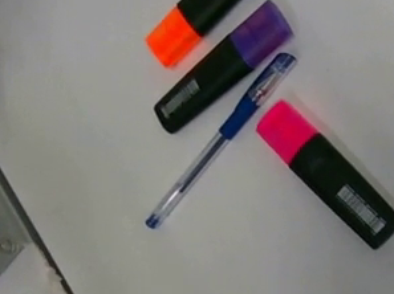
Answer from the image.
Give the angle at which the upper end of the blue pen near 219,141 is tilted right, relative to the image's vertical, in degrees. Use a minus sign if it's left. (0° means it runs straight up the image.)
39
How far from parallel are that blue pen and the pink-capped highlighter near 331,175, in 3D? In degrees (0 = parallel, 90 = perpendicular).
89 degrees
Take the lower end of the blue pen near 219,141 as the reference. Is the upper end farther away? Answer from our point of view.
Nope
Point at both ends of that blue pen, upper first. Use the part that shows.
291,54 and 149,227
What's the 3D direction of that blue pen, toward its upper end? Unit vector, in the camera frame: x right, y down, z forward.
(0.60, -0.74, -0.32)
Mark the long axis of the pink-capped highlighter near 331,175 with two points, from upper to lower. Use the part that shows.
269,111 and 389,237
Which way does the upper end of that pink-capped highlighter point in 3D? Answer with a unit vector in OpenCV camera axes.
(-0.59, -0.66, 0.47)
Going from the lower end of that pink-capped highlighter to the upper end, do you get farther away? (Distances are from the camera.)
Yep
